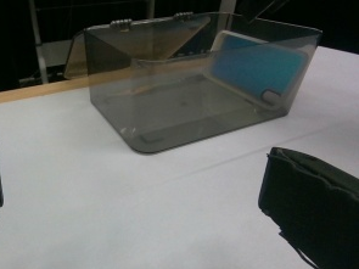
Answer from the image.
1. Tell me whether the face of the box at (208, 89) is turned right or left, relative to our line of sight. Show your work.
Normal (right, down, forward): (0.56, 0.49, -0.66)
Result: Right.
